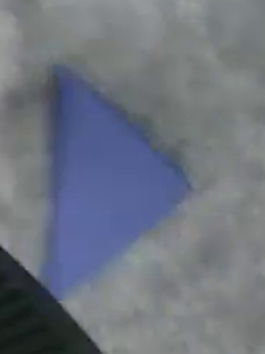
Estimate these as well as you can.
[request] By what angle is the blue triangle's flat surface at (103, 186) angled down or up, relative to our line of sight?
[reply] 33° down.
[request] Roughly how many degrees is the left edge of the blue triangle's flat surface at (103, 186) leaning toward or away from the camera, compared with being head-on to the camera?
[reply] 17° toward the camera.
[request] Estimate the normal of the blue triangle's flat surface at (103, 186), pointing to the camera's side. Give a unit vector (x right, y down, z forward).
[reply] (0.29, 0.51, -0.81)
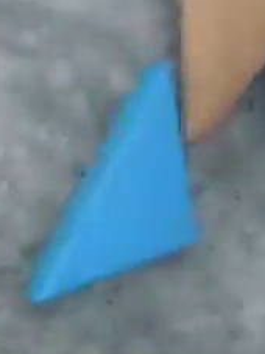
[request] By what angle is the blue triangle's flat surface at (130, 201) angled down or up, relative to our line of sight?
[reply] 4° down.
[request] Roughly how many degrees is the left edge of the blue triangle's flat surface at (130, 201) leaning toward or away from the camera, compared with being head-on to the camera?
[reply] 25° toward the camera.
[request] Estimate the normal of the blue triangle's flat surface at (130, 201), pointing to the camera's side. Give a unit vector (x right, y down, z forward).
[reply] (0.43, 0.04, -0.90)
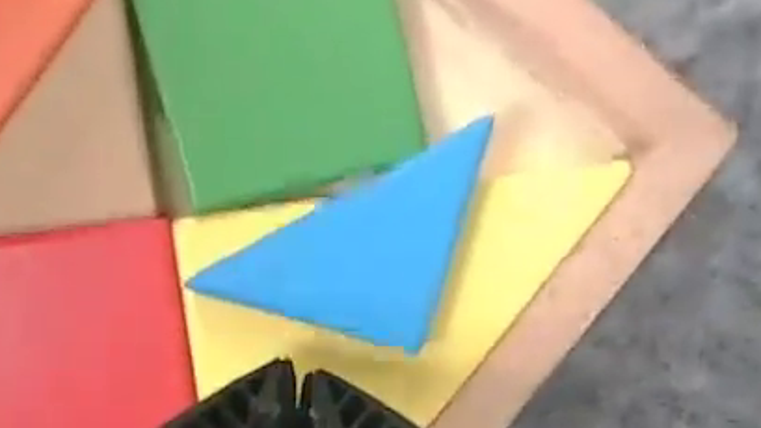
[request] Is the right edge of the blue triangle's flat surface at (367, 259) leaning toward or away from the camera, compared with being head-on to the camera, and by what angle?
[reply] 2° away from the camera.
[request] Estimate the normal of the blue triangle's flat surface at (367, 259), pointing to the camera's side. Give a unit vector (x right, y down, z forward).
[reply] (0.06, 0.01, -1.00)
